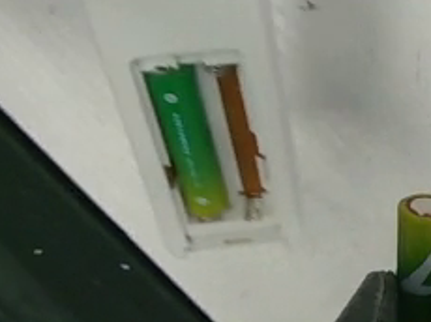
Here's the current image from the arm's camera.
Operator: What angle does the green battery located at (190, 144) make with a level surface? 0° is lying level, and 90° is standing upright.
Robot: 23 degrees.
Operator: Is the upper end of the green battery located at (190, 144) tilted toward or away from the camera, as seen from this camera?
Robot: Toward the camera.
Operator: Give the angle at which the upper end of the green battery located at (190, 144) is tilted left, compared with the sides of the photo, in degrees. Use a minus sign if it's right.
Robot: 17
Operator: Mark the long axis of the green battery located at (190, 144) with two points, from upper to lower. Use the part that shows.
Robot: (166, 66) and (213, 219)
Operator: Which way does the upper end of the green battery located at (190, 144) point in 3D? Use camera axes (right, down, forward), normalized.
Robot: x=-0.20, y=-0.77, z=-0.61
